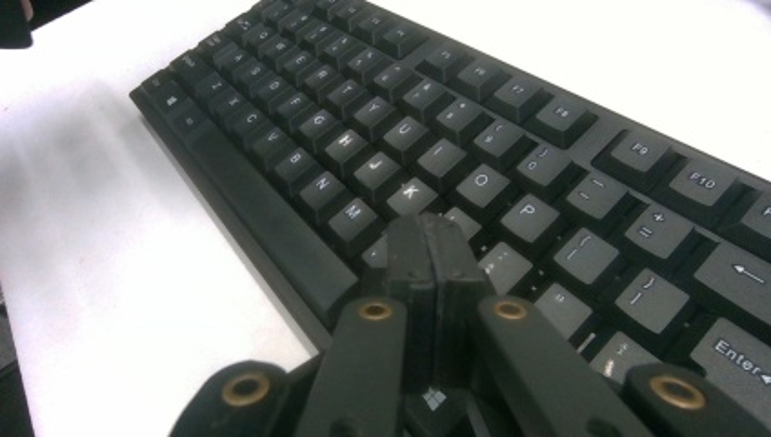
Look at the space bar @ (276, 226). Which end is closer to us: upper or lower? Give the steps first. Ends: upper (198, 135); lower (348, 310)
Axis, lower to upper (right, down, forward): (-0.64, -0.56, 0.53)
Result: The lower end
